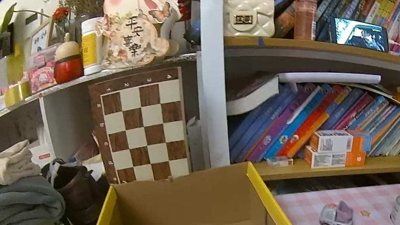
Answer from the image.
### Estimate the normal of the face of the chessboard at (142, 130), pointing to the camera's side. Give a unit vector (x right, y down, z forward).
x=-0.01, y=0.19, z=-0.98

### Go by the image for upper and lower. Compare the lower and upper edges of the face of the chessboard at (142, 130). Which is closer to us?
the upper edge

